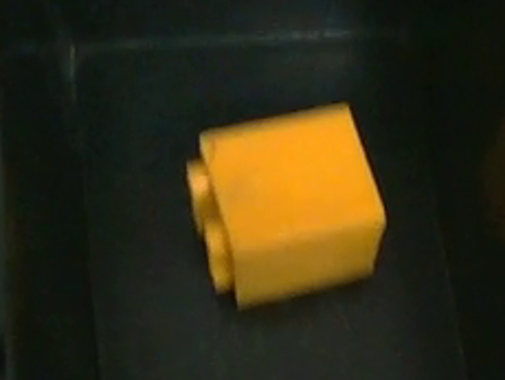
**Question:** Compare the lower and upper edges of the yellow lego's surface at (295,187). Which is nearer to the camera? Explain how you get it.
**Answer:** Normal (right, down, forward): x=-0.03, y=-0.44, z=-0.90
Result: lower

